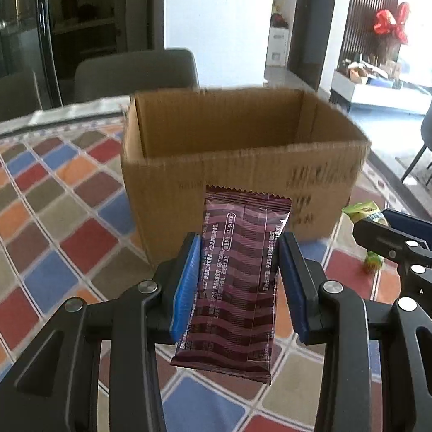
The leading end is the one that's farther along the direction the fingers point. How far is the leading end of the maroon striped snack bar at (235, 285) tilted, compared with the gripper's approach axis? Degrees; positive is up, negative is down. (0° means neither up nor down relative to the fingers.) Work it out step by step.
Ends: upper (248, 191); lower (221, 378)
Axis, lower to upper (right, down, forward): x=0.17, y=-0.91, z=0.37
Fingers: x=0.07, y=-0.41, z=0.91
Result: 43

